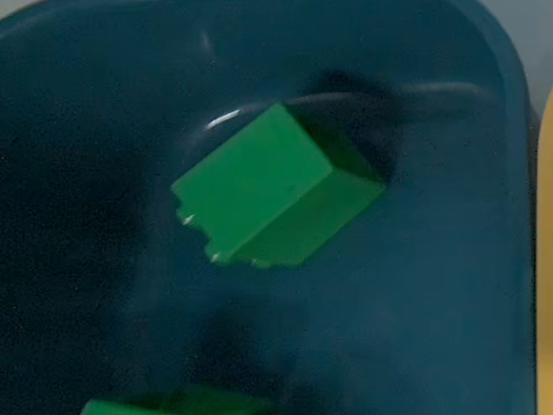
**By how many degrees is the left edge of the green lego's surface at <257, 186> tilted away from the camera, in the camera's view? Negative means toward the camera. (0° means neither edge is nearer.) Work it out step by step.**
Normal (right, down, forward): (-0.58, -0.18, -0.79)
Result: 37

